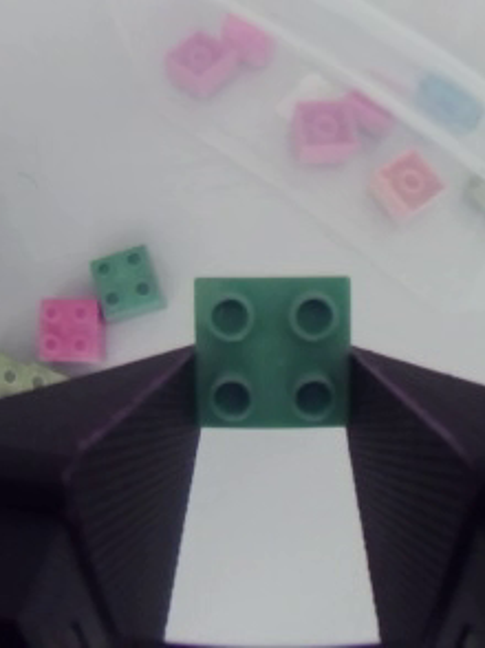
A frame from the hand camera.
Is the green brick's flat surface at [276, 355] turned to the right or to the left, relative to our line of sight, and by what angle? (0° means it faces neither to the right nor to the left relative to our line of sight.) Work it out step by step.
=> Normal (right, down, forward): x=-0.06, y=0.12, z=-0.99
Result: 0°
